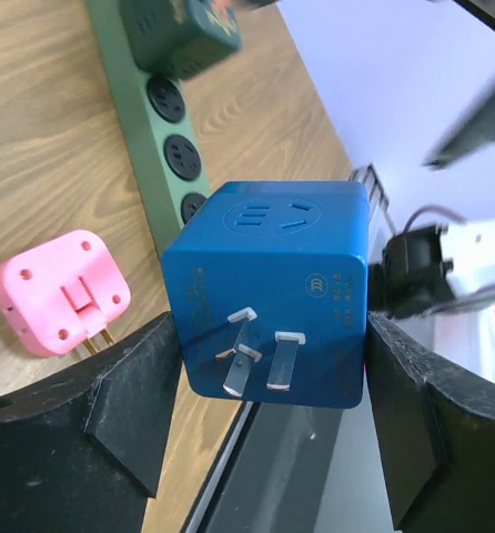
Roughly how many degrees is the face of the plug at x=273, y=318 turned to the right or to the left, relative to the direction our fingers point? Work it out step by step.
Normal (right, down, forward): [-0.23, 0.45, -0.86]
Fingers: [0.06, -0.77, 0.64]
Result: 9° left
